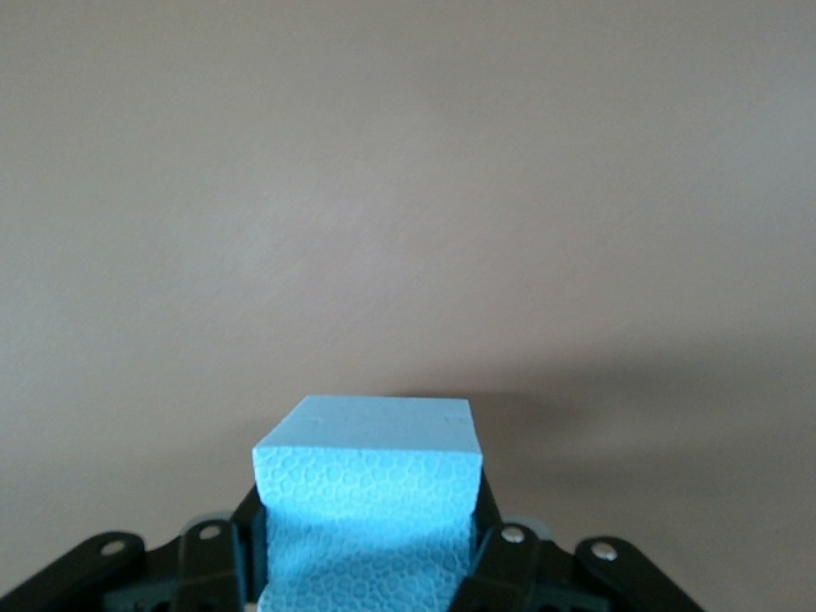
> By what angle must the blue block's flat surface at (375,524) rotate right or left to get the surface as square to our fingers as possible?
Turn it right by 2°
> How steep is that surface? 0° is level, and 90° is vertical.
4°
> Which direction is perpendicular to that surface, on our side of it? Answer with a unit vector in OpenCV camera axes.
[-0.03, 0.02, -1.00]
